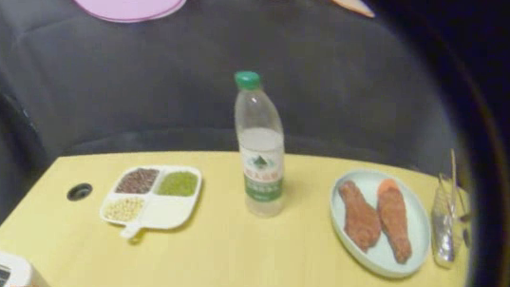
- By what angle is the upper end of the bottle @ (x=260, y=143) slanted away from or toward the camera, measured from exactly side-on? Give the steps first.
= Ends: upper (x=247, y=71); lower (x=262, y=216)
Axis, lower to upper (right, down, forward): x=-0.03, y=-0.91, z=-0.41
Result: 26 degrees toward the camera
